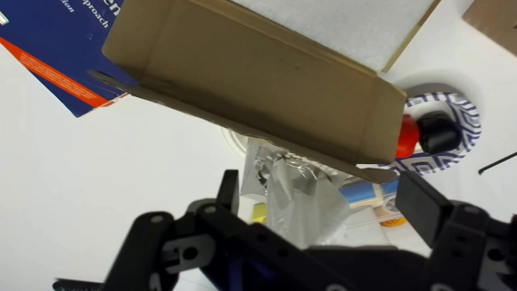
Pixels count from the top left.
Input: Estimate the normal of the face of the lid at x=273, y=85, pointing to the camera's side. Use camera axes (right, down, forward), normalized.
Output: (0.24, -0.12, -0.96)
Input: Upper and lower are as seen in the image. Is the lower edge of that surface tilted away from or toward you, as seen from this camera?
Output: toward
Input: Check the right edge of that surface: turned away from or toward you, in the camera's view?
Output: away
